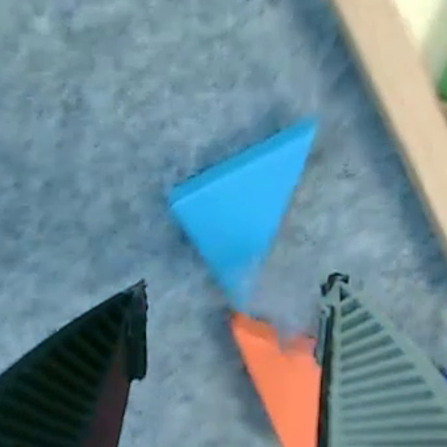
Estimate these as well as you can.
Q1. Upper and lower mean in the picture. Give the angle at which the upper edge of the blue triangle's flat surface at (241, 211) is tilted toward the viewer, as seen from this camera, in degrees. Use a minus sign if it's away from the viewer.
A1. 28

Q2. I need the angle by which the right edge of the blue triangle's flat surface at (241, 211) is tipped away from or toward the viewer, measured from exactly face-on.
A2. Away by 7°

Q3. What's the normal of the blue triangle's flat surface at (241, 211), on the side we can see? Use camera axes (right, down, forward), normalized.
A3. [0.08, 0.48, -0.87]

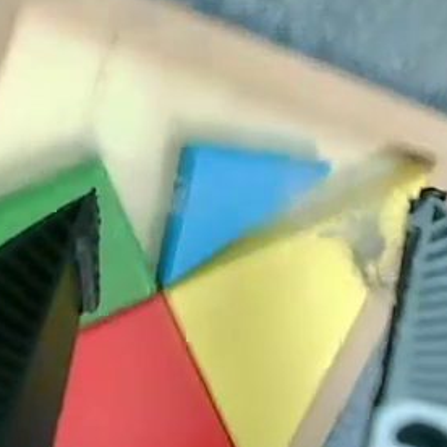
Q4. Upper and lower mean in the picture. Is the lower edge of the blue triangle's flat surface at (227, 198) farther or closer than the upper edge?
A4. Farther

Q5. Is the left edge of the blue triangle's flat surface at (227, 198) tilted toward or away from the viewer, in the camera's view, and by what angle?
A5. Toward by 23°

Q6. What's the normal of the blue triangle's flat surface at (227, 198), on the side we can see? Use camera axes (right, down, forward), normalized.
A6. [0.37, 0.33, -0.87]

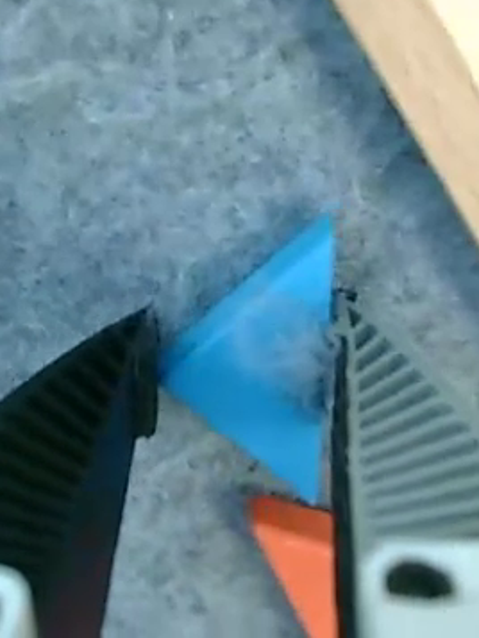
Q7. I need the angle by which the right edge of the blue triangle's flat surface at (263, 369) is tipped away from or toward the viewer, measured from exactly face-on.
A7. Away by 2°

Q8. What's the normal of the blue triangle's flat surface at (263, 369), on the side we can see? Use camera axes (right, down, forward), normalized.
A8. [0.01, 0.48, -0.88]

